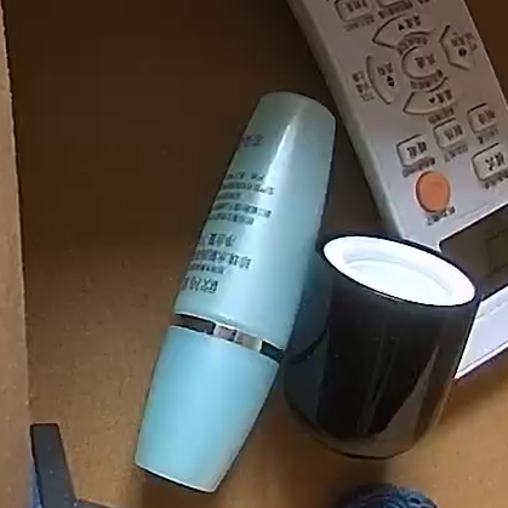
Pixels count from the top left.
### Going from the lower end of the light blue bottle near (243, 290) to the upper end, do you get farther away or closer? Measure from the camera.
Farther away

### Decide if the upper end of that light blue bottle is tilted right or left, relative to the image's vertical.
Right

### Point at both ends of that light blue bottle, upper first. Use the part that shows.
(302, 96) and (172, 480)

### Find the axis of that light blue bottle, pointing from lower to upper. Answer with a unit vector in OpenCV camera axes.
(0.31, -0.92, 0.23)

